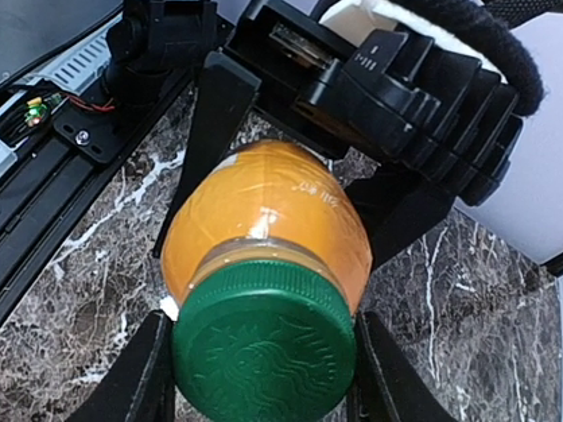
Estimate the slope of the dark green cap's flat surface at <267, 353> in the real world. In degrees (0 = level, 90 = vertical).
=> 51°
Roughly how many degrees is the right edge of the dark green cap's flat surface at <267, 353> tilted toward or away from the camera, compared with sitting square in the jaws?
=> 1° toward
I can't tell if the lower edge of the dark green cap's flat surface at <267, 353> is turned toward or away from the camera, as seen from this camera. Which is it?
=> Away
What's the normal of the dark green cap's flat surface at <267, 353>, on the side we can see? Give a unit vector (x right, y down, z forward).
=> (0.02, 0.26, -0.97)
